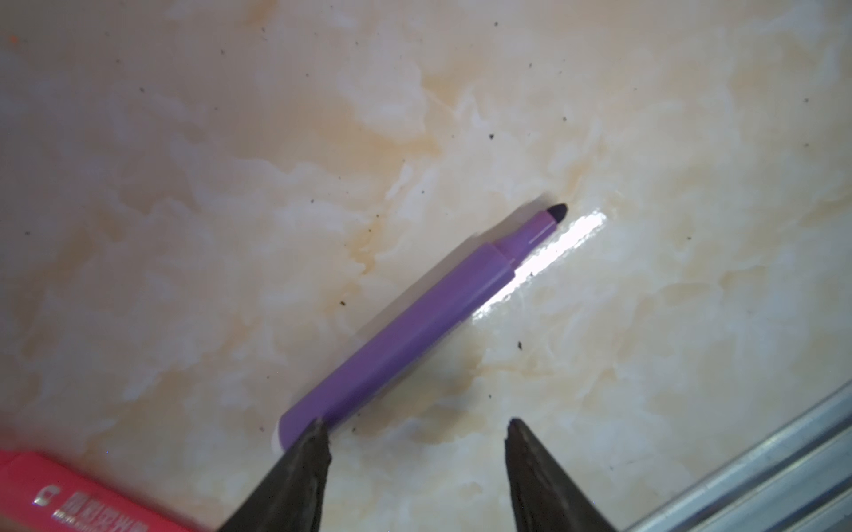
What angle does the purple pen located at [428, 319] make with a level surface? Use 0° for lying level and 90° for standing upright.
1°.
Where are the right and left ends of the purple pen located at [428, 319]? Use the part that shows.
[564, 204] and [279, 445]
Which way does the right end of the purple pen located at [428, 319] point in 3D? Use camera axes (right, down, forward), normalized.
[0.78, -0.63, -0.02]
